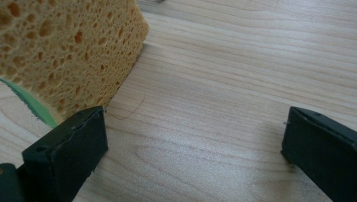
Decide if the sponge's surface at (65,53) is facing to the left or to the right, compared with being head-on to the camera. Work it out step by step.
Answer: Normal (right, down, forward): x=0.92, y=0.32, z=-0.25
Result: to the right
